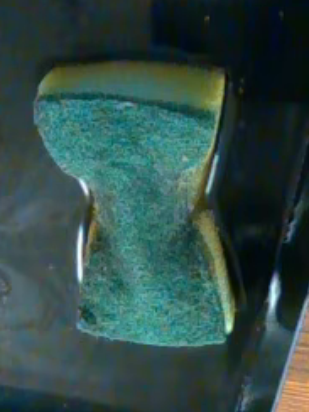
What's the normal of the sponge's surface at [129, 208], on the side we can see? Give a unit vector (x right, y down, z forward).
(-0.21, 0.48, -0.85)
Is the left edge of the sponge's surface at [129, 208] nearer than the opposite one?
no
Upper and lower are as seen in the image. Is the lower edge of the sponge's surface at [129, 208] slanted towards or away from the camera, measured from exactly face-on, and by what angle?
away from the camera by 30°
